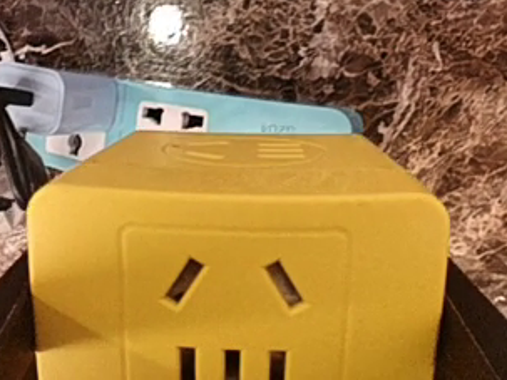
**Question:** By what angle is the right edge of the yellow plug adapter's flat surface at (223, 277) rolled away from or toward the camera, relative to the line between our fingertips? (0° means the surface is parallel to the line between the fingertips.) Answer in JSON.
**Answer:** {"direction": "toward", "degrees": 2}

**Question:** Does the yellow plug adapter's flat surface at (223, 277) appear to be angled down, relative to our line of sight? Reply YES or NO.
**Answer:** YES

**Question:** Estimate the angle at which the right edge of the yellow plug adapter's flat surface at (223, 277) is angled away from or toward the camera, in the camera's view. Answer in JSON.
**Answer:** {"direction": "toward", "degrees": 4}

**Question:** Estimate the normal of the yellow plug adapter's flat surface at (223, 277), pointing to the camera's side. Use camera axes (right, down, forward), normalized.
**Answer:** [-0.01, 0.23, -0.97]

